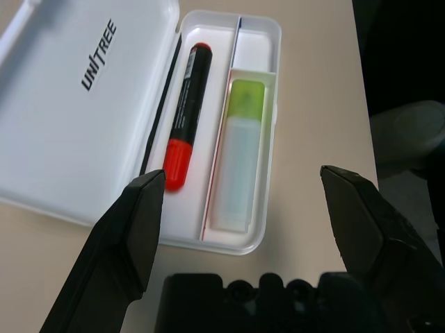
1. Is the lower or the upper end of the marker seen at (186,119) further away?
upper
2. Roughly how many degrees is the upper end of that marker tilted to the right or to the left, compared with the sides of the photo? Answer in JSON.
{"direction": "right", "degrees": 12}
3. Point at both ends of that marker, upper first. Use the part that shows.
(203,43) and (170,190)
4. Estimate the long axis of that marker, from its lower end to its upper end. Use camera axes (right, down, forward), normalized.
x=0.13, y=-0.90, z=0.41
